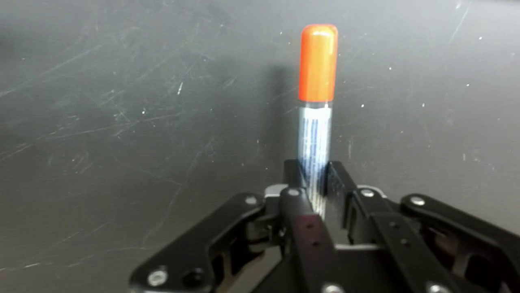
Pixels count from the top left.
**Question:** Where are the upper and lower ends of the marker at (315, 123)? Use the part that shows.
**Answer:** (318, 24) and (312, 216)

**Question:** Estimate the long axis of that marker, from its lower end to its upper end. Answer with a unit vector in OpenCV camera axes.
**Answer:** x=-0.03, y=-0.96, z=-0.29

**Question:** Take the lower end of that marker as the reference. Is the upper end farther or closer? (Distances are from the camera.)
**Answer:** Closer

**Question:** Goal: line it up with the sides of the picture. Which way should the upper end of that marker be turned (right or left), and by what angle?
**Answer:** Turn it left by 2°

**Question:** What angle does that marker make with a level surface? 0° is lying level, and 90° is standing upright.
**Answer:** 0°

